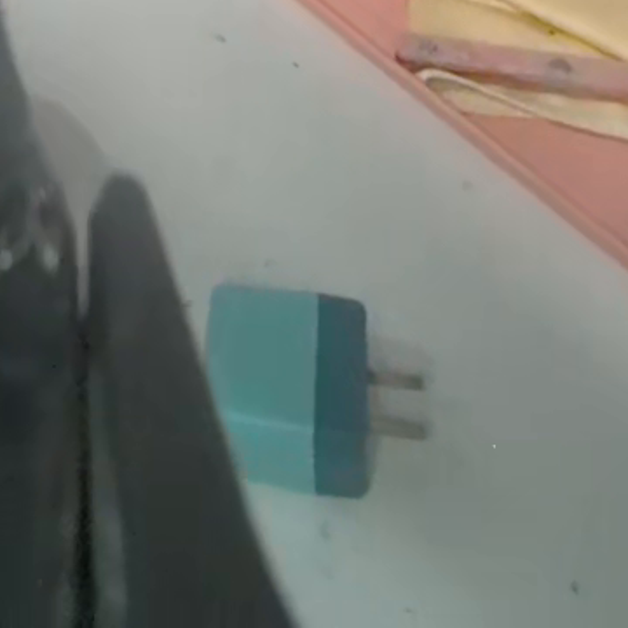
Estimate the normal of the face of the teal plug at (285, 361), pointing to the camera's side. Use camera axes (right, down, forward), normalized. [-0.01, -0.57, -0.82]
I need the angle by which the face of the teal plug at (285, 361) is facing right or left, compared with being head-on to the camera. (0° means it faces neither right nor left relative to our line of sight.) left by 1°
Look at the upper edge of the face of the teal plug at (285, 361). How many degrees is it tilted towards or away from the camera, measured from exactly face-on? away by 33°
